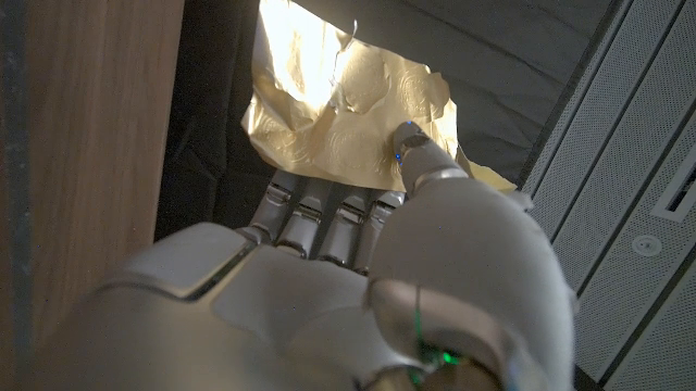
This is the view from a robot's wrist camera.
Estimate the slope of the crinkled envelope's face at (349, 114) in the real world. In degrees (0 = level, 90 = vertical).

82 degrees.

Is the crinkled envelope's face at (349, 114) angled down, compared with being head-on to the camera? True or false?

False.

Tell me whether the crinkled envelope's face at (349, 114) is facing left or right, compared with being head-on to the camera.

Right.

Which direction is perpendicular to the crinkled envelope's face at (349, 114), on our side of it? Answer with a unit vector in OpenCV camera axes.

x=0.19, y=-0.17, z=-0.97

